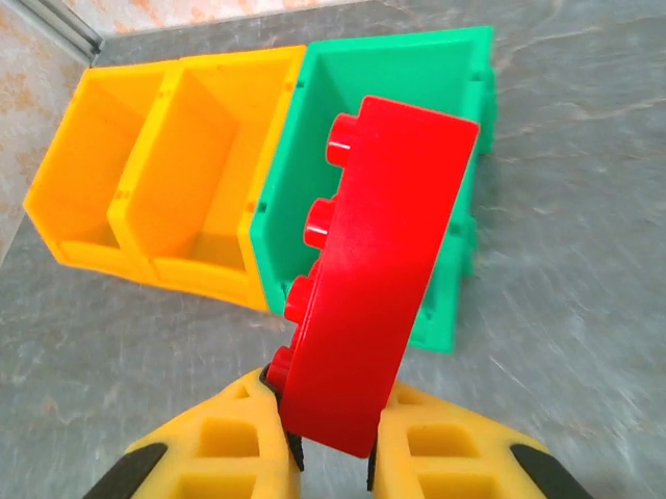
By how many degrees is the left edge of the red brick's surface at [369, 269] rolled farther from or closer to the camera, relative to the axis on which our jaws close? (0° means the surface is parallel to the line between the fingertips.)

8° farther

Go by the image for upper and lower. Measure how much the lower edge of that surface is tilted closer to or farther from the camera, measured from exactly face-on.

11° farther

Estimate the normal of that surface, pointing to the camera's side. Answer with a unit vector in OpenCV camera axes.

[-0.14, 0.14, -0.98]

